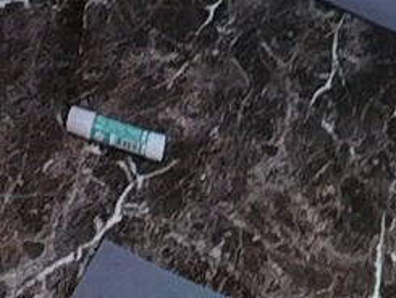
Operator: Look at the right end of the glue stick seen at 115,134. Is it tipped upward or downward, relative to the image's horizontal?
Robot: downward
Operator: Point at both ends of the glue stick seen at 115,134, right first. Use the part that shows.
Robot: 165,149 and 67,117
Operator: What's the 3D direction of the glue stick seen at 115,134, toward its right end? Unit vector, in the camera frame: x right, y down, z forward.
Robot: x=0.98, y=0.22, z=-0.01
